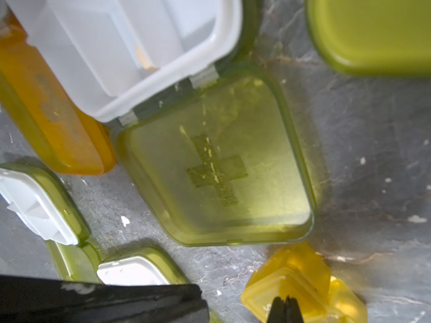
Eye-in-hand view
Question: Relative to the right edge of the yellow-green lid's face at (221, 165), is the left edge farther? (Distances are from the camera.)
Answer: yes

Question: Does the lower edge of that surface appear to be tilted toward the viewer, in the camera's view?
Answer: no

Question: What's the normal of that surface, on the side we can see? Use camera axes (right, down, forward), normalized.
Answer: x=-0.55, y=0.43, z=-0.72

